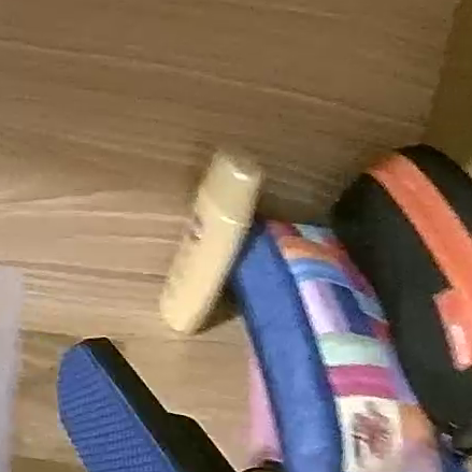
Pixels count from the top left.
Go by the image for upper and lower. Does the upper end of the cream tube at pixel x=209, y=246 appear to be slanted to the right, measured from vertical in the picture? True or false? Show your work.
Ends: upper x=237, y=155; lower x=176, y=335
Result: True.
